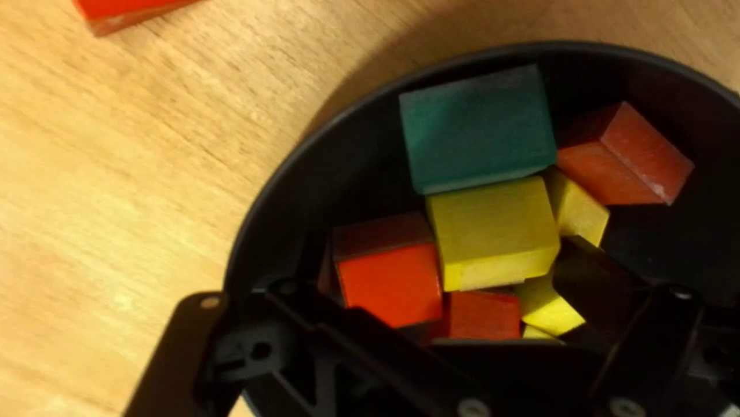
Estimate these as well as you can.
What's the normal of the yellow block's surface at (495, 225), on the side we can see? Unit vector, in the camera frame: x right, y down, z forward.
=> (-0.07, -0.10, -0.99)
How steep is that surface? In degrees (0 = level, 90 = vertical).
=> 31 degrees
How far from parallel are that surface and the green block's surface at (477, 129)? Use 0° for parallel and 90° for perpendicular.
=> 14 degrees
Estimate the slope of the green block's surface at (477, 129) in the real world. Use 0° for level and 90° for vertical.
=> 17 degrees
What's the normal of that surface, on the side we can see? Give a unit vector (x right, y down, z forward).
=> (-0.09, 0.15, -0.98)
